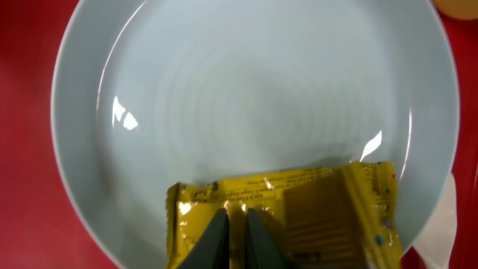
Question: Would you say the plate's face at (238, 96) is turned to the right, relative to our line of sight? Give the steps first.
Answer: Normal (right, down, forward): x=0.15, y=0.02, z=-0.99
Result: Yes.

